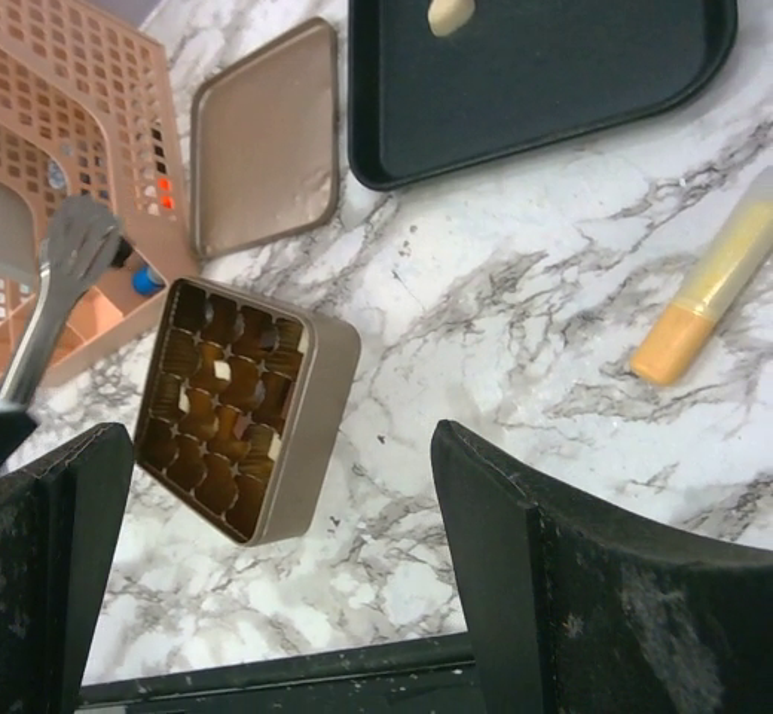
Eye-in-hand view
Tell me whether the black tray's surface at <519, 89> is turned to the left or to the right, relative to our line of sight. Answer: left
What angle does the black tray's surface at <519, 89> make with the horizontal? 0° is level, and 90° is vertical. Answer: 2°
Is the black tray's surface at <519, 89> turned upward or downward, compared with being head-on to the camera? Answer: up
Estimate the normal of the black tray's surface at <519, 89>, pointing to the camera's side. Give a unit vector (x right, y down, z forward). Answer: x=-0.55, y=-0.11, z=-0.83
